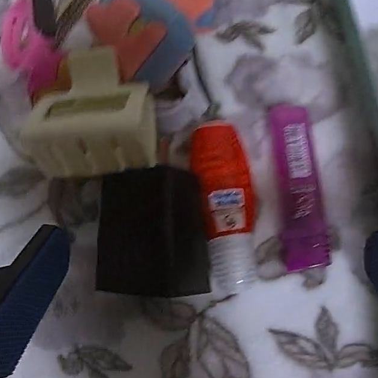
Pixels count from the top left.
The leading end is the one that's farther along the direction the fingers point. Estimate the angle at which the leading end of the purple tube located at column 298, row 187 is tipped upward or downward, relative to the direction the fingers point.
up by 47 deg
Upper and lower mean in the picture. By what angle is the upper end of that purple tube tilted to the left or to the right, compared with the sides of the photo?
left by 8 deg
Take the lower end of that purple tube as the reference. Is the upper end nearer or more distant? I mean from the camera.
more distant
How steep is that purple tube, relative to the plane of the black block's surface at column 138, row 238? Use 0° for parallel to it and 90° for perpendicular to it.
2 deg
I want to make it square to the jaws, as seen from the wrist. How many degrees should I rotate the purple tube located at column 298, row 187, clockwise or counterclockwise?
turn it CW by 5 deg
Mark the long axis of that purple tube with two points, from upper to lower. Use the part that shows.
column 285, row 103 and column 309, row 271
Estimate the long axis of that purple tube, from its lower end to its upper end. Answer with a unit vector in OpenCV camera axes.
(-0.03, -0.95, 0.30)
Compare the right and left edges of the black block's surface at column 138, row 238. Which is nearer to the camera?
right
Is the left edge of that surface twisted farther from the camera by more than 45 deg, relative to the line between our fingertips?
no
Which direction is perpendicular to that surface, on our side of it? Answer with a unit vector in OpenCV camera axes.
(-0.51, -0.20, -0.83)
